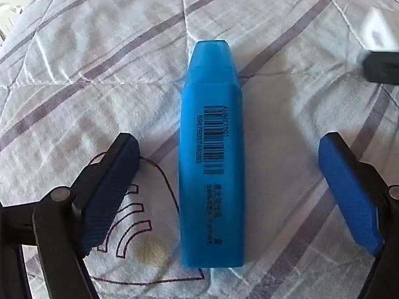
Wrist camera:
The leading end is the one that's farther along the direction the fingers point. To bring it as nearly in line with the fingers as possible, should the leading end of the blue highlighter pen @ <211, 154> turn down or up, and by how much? Turn it down by 38 degrees
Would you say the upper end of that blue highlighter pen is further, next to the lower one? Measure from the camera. Yep
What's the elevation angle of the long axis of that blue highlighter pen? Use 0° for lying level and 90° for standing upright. 6 degrees
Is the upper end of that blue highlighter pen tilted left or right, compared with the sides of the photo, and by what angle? 0 degrees
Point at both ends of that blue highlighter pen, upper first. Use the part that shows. <212, 40> and <213, 267>
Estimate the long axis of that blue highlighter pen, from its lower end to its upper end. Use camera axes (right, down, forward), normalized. x=0.02, y=-0.95, z=0.32
